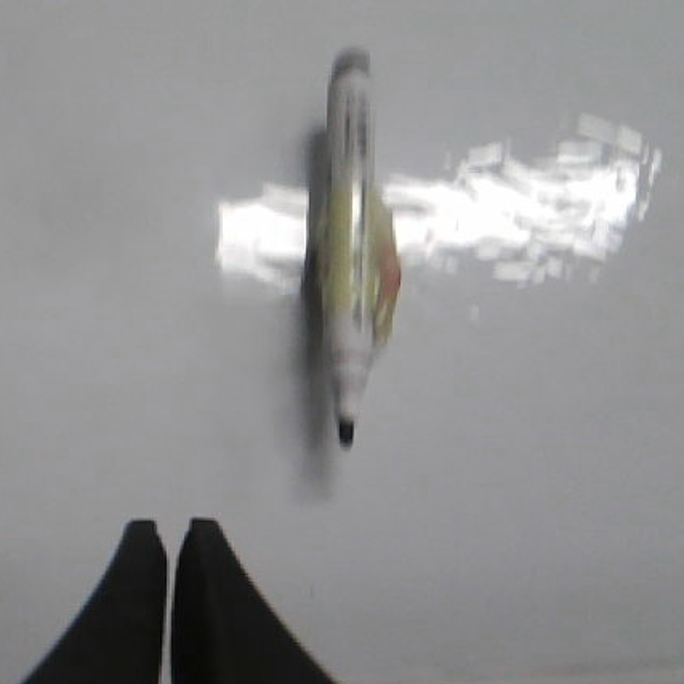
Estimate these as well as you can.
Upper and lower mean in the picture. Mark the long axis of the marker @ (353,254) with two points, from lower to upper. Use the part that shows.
(357,446) and (350,50)

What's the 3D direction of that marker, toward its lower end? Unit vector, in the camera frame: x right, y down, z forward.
(0.02, 0.95, -0.32)

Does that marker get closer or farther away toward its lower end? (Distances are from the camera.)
Closer

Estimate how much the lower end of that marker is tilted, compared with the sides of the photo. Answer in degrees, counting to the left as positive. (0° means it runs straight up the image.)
-1

